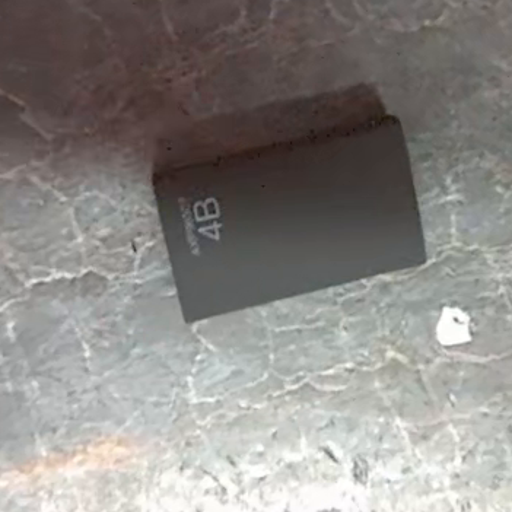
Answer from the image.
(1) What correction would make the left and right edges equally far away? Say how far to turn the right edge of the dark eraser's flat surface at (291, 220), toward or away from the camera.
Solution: turn it toward the camera by 6 deg
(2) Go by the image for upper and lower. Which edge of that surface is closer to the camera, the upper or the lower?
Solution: the upper edge
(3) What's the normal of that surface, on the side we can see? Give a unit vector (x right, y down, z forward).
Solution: x=0.07, y=0.21, z=-0.97
